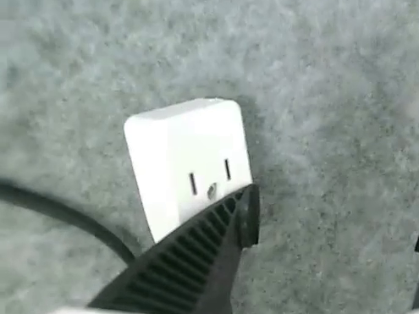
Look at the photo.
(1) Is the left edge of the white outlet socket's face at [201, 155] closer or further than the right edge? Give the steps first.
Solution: Normal (right, down, forward): [0.58, 0.18, -0.79]
Result: closer
